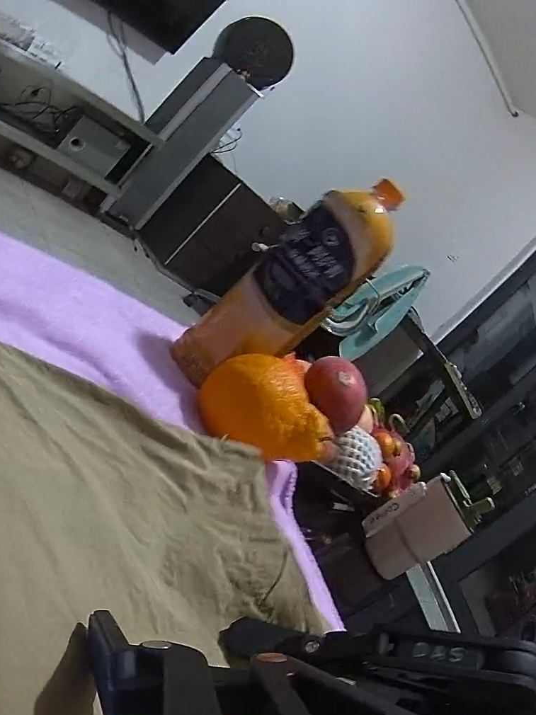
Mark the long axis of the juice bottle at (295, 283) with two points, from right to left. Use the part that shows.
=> (403, 193) and (185, 376)
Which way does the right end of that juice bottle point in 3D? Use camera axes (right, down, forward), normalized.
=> x=0.77, y=-0.62, z=-0.16
